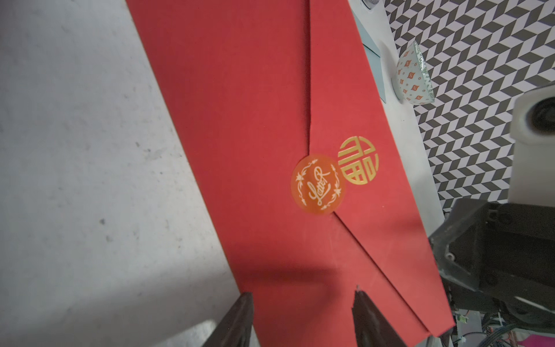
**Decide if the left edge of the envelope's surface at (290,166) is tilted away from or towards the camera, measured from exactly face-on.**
towards

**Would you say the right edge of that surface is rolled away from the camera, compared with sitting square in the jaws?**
yes

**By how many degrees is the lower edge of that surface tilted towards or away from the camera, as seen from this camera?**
towards by 5°

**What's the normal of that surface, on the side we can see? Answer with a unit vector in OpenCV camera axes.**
[0.09, -0.05, -0.99]

